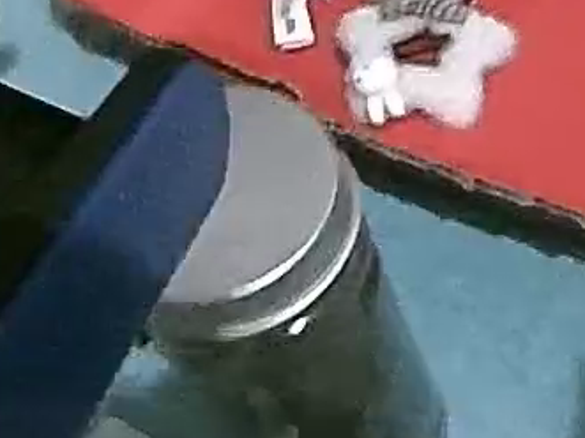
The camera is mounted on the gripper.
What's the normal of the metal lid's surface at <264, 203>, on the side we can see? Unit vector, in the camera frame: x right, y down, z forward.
[-0.27, -0.55, -0.79]
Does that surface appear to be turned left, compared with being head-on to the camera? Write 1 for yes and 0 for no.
1
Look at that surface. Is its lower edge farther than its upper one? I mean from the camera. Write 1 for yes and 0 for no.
0
